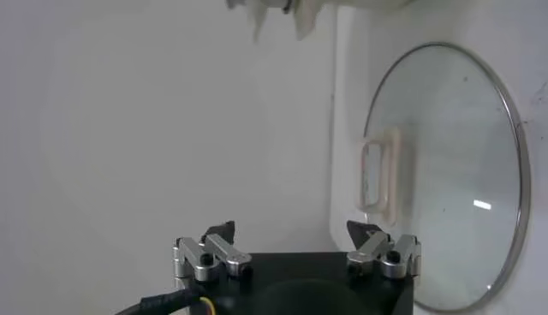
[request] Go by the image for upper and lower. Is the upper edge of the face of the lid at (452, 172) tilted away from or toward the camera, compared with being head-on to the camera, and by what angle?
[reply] 3 degrees toward.
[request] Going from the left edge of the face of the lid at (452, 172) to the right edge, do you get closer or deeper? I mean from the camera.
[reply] Closer.
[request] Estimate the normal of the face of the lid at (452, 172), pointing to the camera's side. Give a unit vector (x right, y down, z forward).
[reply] x=-1.00, y=0.01, z=-0.09
